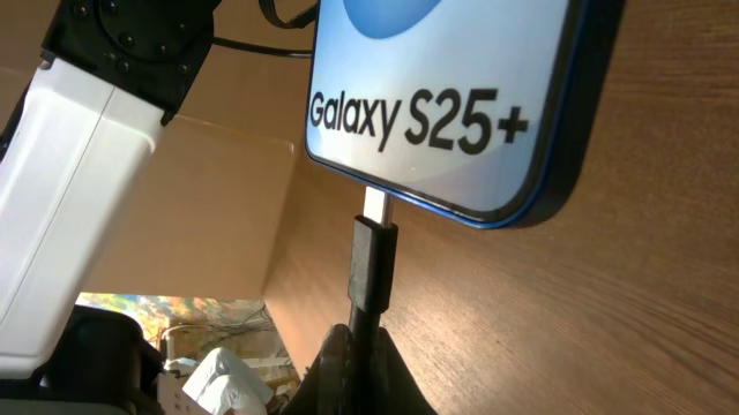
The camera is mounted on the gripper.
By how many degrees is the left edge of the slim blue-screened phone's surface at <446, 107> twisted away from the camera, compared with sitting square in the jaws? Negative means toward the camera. 56
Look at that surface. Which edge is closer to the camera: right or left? right
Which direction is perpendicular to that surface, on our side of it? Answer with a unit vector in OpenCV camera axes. (-0.82, 0.01, -0.57)
